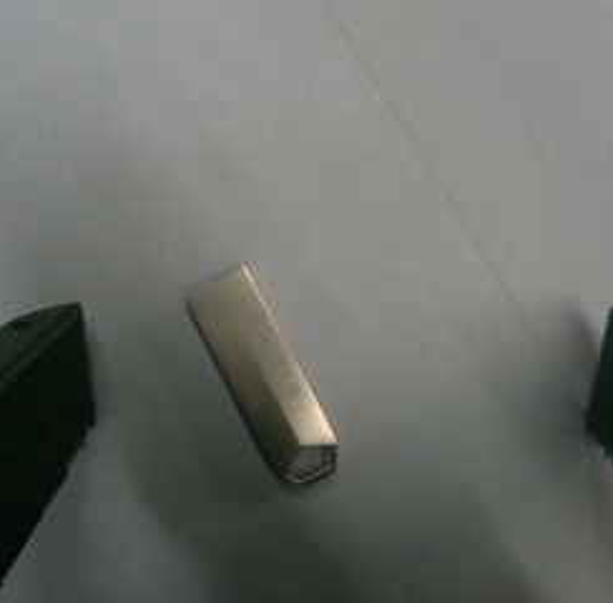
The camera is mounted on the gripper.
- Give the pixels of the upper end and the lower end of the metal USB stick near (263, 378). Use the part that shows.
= (213, 279) and (316, 481)
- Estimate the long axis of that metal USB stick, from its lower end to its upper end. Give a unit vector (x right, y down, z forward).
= (-0.47, -0.87, 0.13)
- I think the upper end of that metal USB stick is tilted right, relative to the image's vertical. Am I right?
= No
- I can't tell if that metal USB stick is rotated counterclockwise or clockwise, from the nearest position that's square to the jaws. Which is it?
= Counterclockwise
